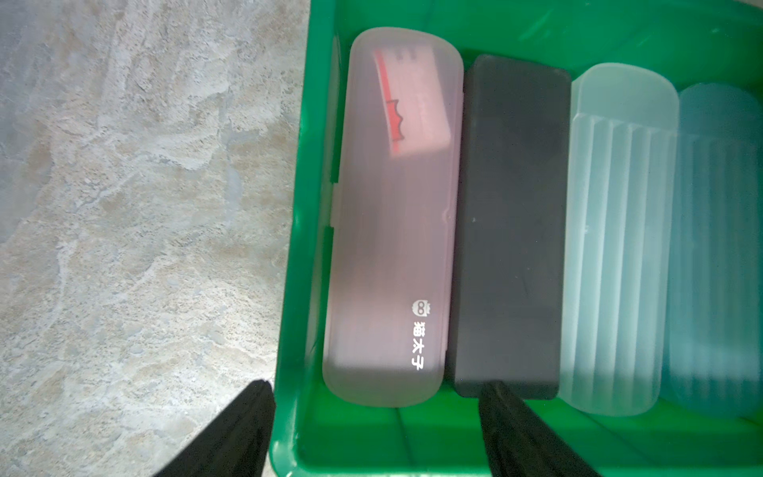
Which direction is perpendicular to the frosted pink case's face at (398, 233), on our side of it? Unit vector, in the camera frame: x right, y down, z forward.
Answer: (0.11, -0.06, -0.99)
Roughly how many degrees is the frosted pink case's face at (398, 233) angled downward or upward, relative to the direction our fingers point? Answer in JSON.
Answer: {"direction": "up", "degrees": 30}
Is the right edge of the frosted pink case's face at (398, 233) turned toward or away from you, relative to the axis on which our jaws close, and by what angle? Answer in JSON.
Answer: {"direction": "away", "degrees": 6}
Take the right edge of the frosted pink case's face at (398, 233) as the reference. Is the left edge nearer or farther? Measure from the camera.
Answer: nearer
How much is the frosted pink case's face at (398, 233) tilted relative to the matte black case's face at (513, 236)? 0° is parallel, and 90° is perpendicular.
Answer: 1 deg
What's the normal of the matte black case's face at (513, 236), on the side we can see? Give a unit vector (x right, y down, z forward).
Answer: (0.11, -0.05, -0.99)
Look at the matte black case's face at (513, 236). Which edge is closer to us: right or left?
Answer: left
